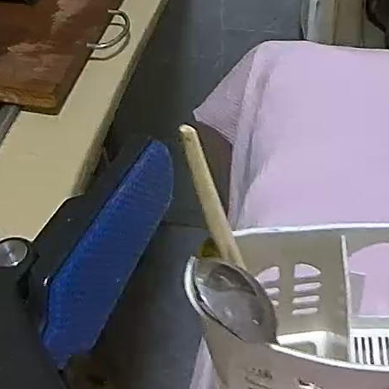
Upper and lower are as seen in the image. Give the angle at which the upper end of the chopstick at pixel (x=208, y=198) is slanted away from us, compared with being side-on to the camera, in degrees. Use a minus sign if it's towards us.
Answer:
-43
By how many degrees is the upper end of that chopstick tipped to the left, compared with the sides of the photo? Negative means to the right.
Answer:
18
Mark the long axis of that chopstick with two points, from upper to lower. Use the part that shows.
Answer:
(x=186, y=123) and (x=234, y=270)
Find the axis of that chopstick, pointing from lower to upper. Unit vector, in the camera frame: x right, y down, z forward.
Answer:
x=-0.23, y=-0.72, z=-0.66
